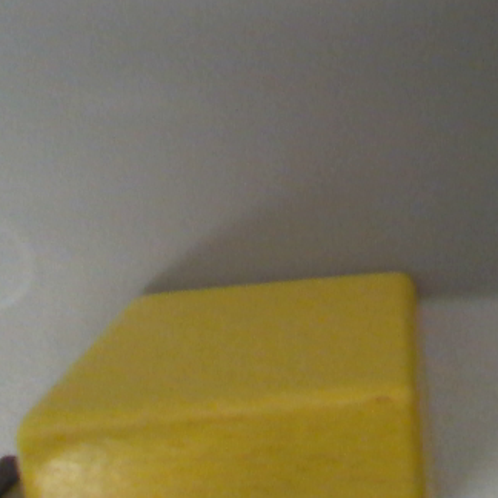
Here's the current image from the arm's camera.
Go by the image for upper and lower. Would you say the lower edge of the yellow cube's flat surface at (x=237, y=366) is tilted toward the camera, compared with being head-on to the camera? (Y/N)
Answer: Y
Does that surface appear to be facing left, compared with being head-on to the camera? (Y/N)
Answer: Y
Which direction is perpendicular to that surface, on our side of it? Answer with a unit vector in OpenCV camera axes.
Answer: x=-0.14, y=-0.95, z=-0.27
